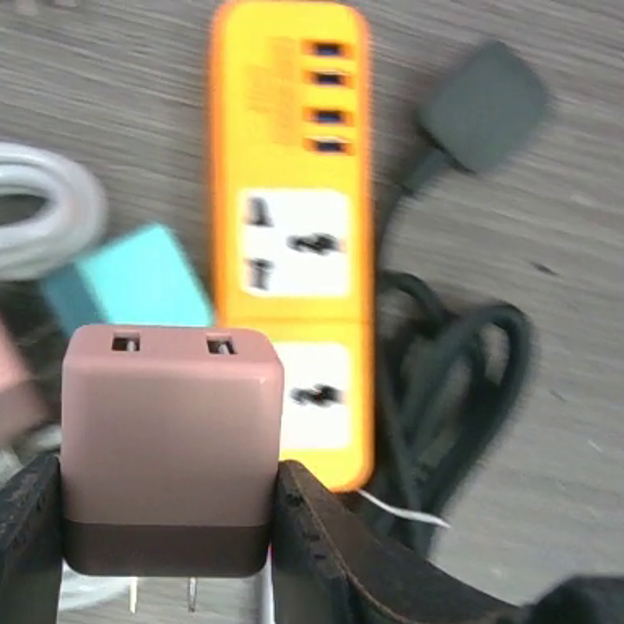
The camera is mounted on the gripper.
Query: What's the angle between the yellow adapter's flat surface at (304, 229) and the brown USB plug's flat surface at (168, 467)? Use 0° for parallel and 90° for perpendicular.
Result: 18°
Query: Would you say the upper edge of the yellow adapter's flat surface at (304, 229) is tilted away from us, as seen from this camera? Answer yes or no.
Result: yes
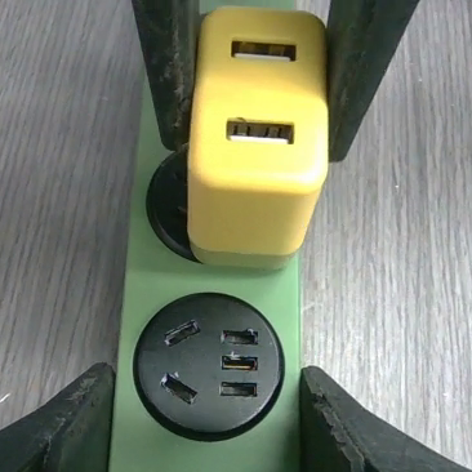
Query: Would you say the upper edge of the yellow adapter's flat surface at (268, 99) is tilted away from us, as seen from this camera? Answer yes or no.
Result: yes
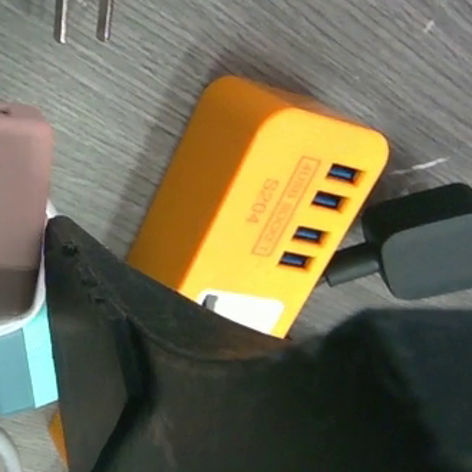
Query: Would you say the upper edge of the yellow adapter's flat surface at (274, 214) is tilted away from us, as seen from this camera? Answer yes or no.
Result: no
